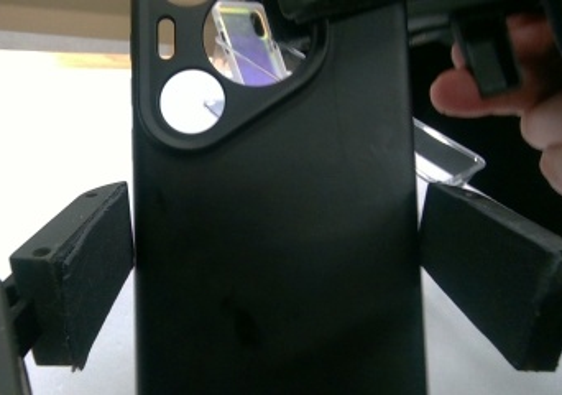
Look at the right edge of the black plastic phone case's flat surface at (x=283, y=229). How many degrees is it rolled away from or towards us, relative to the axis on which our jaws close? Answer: 1 degree towards
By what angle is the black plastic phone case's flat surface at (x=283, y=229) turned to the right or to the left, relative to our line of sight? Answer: 6 degrees right
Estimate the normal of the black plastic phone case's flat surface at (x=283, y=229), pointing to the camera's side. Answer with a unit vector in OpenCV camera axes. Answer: (0.09, -0.17, -0.98)
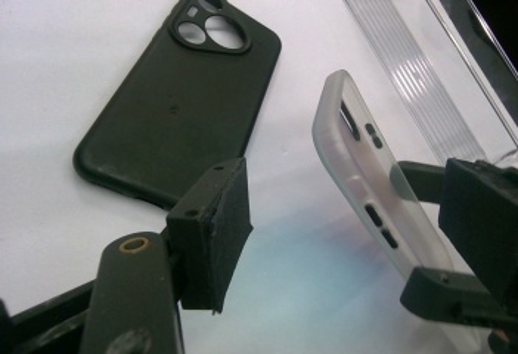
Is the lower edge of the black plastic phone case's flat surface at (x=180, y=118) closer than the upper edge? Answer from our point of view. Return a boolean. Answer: true
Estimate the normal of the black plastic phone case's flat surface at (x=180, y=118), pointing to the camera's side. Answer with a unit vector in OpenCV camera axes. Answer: (0.39, -0.35, -0.85)
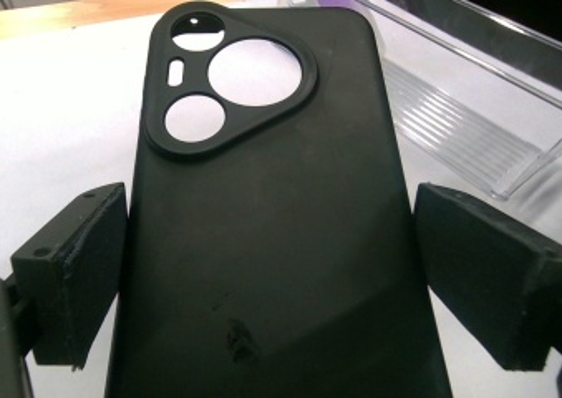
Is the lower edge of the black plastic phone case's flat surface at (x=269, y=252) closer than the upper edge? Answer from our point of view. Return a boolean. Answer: true
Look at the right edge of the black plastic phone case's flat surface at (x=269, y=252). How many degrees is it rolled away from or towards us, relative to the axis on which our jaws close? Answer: 0 degrees
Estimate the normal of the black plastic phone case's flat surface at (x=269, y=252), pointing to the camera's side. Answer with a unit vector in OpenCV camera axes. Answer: (0.13, -0.39, -0.91)
